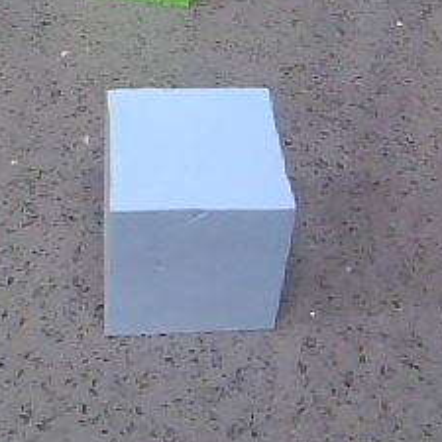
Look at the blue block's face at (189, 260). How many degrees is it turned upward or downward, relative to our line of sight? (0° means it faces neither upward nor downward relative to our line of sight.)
Down by 50 degrees

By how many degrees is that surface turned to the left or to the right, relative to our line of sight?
Right by 7 degrees

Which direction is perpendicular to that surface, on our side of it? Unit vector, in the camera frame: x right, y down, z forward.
x=0.10, y=0.74, z=-0.66

